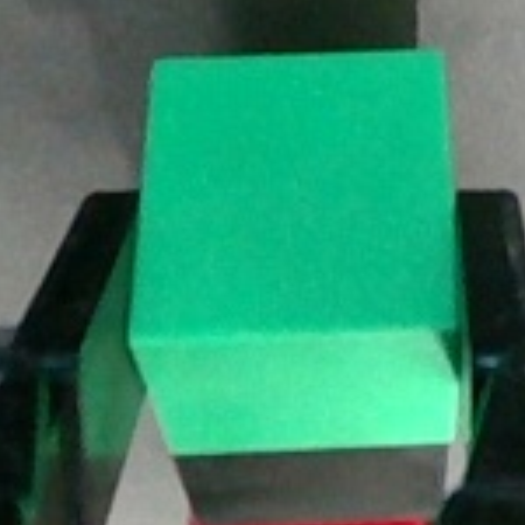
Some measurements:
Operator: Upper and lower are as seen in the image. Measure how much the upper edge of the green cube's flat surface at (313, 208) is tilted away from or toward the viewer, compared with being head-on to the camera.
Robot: 30° away from the viewer
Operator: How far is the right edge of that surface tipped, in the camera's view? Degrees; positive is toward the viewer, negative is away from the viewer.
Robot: 3
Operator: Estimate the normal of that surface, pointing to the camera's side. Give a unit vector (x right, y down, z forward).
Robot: (-0.07, -0.47, -0.88)
